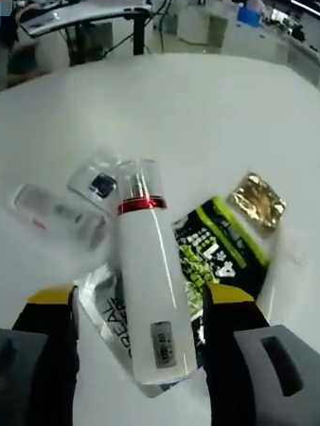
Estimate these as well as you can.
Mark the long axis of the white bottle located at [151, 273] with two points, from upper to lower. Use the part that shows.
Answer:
[135, 160] and [165, 383]
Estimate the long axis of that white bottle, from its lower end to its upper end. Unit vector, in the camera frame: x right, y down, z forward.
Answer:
[-0.16, -0.88, 0.45]
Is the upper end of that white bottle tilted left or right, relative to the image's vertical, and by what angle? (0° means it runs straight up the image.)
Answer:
left by 8 degrees
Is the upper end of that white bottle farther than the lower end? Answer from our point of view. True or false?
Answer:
true
